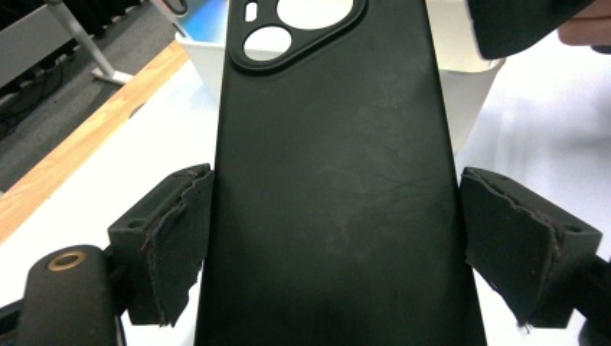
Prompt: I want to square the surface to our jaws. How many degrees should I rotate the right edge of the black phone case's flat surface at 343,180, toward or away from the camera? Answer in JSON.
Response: {"turn": "away", "degrees": 3}

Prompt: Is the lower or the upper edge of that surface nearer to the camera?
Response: the lower edge

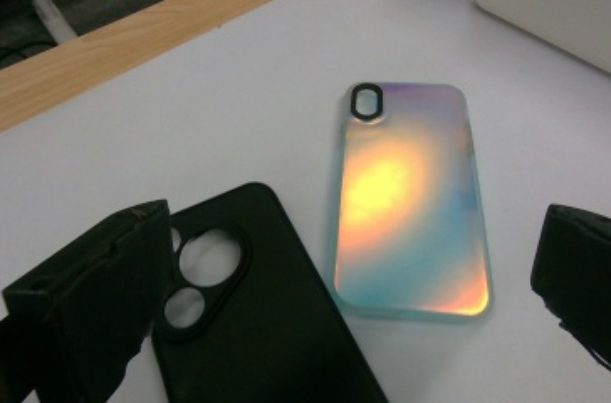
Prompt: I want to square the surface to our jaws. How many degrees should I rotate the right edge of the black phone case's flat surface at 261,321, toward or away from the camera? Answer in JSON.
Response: {"turn": "none", "degrees": 0}

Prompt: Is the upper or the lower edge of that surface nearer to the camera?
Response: the lower edge

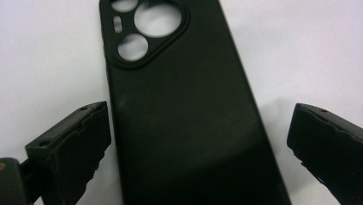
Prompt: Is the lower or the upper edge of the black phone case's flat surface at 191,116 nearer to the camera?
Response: the lower edge

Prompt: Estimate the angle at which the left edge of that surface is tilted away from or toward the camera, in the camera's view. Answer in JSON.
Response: {"direction": "toward", "degrees": 3}

